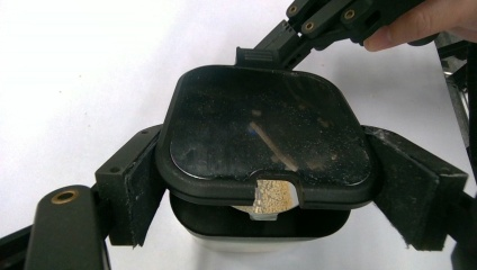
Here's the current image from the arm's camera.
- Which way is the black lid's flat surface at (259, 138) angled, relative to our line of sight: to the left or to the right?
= to the right
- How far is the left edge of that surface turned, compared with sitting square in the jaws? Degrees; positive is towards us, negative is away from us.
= 4
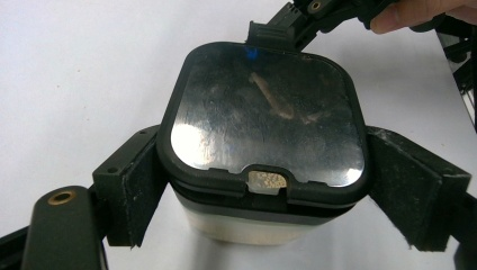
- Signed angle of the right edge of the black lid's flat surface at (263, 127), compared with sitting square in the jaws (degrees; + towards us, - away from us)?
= -4
